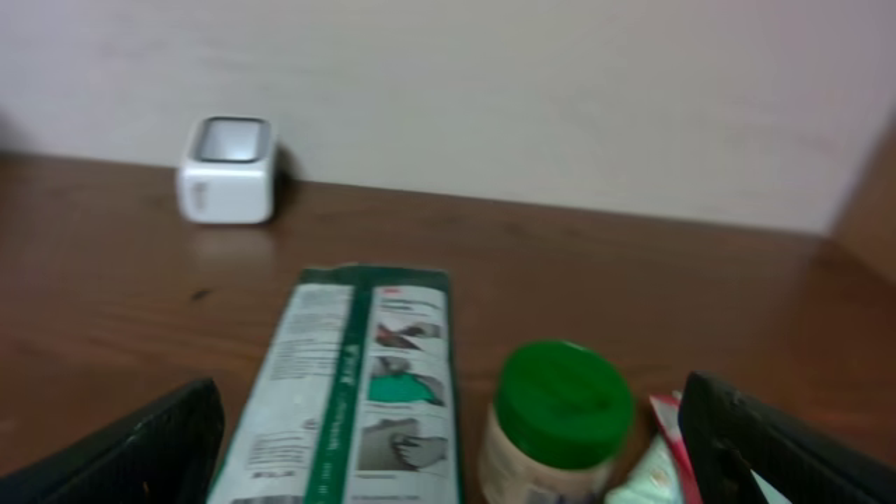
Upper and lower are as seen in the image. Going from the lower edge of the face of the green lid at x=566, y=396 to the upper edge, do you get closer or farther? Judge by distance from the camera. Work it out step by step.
Normal (right, down, forward): (0.06, -0.82, -0.57)
Result: Farther

